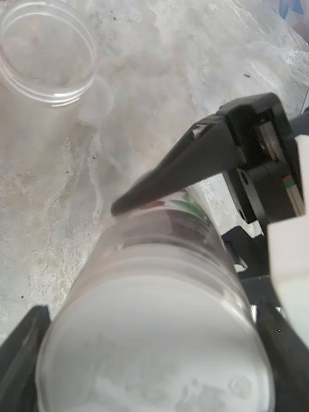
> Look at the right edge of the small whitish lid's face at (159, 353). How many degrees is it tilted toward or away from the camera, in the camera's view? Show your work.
Normal (right, down, forward): (-0.04, 0.21, -0.98)
Result: 2 degrees toward the camera.
